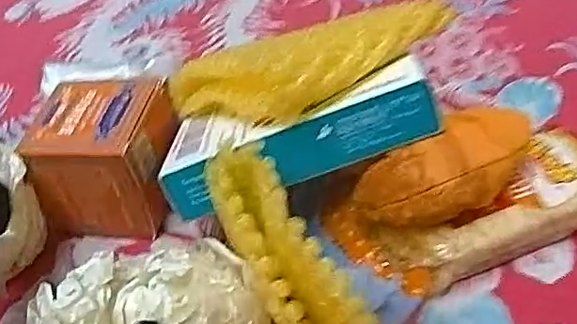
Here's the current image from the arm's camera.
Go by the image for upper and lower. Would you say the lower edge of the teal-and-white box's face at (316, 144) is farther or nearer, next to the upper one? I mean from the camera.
Farther
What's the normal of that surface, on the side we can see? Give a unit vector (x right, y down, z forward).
(-0.03, 0.41, -0.91)
